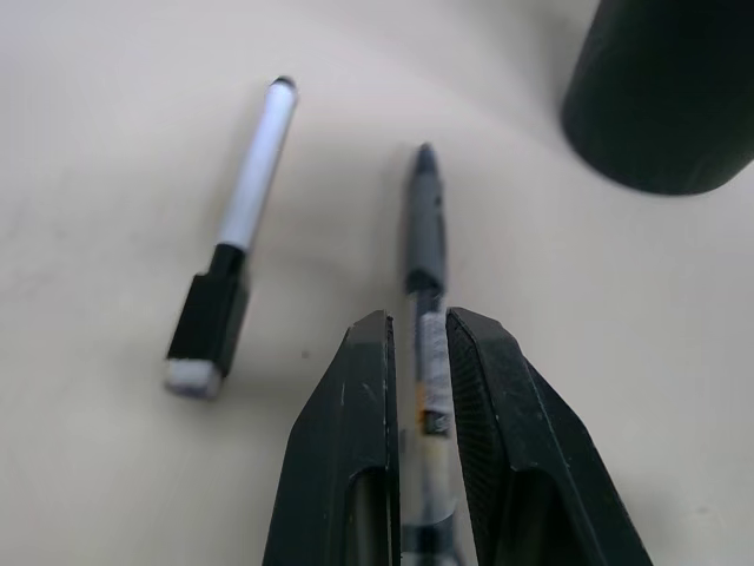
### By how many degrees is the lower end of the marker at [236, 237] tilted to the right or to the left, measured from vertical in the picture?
18° to the left.

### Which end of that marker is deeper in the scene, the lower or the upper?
The upper end.

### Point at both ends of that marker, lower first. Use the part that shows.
[186, 396] and [288, 78]

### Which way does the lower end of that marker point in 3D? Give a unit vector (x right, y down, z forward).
x=-0.10, y=0.84, z=-0.53

